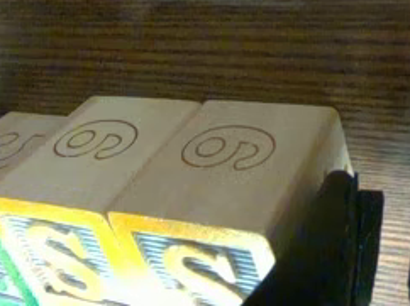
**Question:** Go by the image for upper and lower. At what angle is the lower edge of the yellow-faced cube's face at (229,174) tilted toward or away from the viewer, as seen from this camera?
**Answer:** 47° toward.

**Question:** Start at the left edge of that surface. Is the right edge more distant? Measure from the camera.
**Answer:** No.

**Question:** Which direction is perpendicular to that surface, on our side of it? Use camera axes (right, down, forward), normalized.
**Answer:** x=-0.31, y=-0.73, z=-0.62

